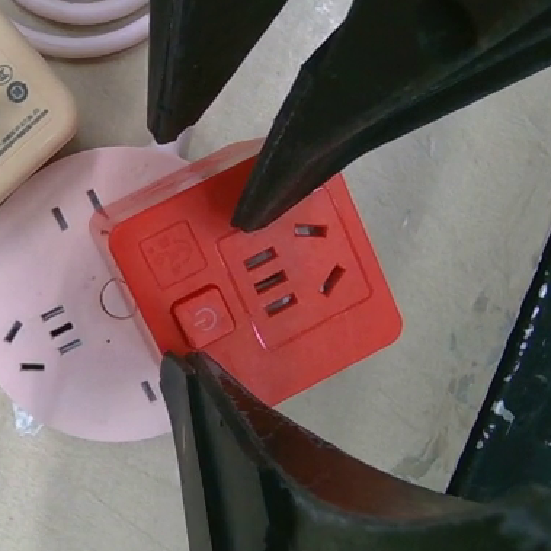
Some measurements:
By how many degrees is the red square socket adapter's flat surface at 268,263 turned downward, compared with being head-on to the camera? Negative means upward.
7

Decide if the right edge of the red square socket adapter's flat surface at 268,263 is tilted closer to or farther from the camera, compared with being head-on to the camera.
farther

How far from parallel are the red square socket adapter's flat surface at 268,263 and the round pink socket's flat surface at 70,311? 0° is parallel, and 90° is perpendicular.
1 degree

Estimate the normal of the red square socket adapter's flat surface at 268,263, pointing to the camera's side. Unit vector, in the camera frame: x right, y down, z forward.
[0.35, 0.13, -0.93]

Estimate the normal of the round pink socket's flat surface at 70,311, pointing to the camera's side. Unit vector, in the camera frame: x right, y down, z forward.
[0.36, 0.15, -0.92]

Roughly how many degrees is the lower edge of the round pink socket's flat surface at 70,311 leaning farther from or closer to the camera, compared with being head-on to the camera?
farther by 12 degrees

